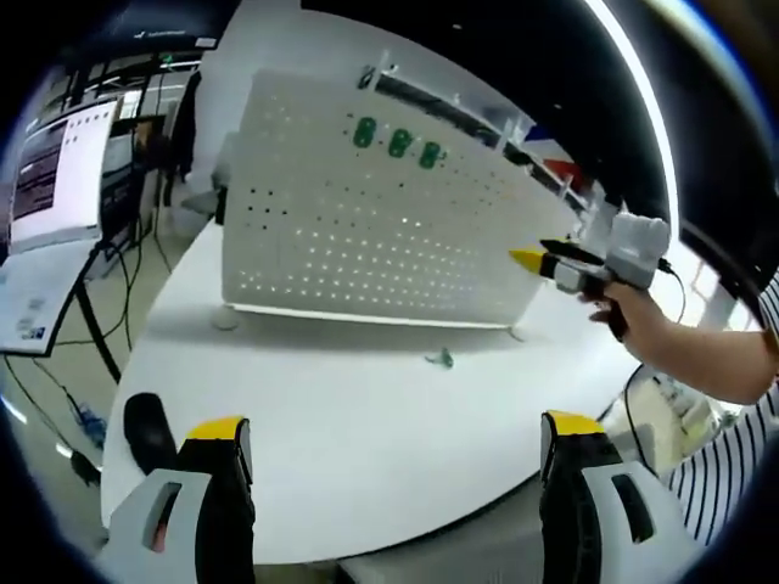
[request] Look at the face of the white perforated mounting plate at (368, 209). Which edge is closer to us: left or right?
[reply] The left edge.
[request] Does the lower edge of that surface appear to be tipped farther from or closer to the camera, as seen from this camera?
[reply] Farther from the camera.
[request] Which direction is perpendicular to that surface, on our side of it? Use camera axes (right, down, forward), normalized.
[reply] (0.30, 0.56, -0.77)
